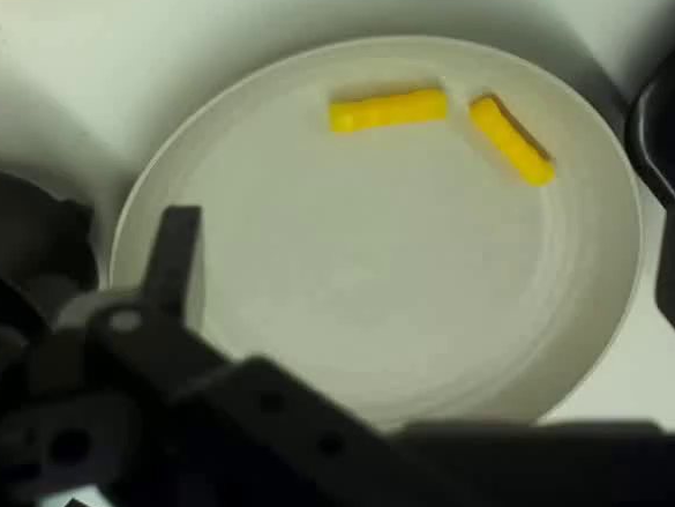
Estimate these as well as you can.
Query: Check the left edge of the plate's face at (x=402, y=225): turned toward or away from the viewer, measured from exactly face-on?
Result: toward
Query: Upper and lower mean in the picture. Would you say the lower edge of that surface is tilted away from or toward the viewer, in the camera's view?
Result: away
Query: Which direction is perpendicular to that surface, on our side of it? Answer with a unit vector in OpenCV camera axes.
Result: [0.13, 0.56, -0.82]
